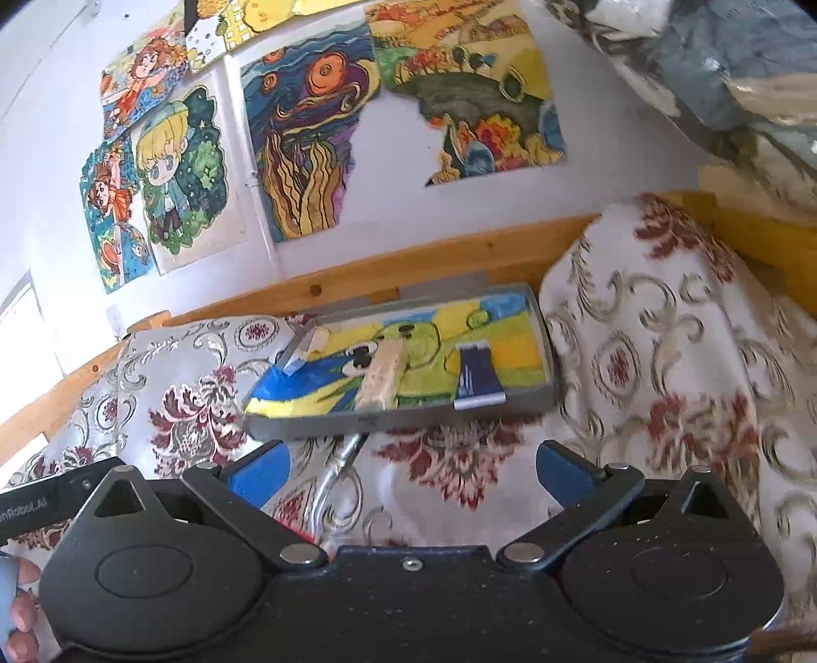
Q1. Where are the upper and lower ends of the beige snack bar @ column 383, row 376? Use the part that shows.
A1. column 398, row 336 and column 369, row 416

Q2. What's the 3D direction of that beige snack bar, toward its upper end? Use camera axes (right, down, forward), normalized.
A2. x=0.18, y=-0.54, z=0.82

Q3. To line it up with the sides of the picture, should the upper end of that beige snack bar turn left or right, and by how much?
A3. turn it left by 20°

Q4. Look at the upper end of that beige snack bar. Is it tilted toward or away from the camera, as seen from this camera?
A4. away

